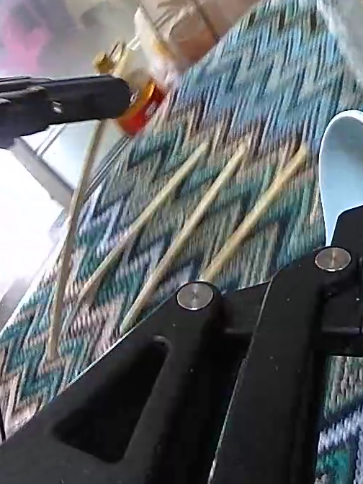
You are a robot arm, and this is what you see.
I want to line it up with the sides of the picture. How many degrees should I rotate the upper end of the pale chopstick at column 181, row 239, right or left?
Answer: turn it 34 deg left
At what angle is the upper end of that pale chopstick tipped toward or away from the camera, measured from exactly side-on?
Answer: 1 deg away
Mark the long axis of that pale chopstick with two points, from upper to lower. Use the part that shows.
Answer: column 246, row 145 and column 121, row 332
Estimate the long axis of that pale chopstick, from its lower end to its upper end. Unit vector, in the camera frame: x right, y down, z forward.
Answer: x=0.58, y=-0.82, z=0.02
